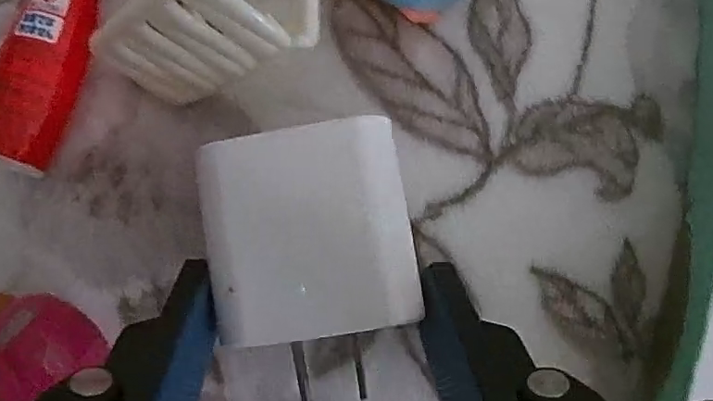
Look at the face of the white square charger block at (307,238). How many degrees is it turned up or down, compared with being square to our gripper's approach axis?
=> 26 degrees up
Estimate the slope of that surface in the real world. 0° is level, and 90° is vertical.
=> 7 degrees
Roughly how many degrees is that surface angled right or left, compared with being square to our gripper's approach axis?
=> 4 degrees left
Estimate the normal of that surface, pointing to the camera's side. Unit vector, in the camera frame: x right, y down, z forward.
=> [0.02, -0.05, -1.00]
